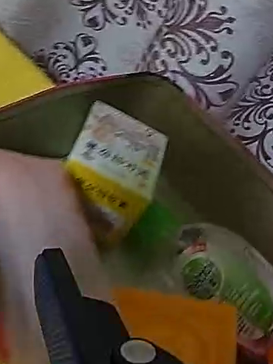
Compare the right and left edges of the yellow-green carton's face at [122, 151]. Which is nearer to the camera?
left
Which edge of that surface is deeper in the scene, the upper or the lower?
upper
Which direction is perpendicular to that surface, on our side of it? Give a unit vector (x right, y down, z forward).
(0.44, -0.60, -0.67)
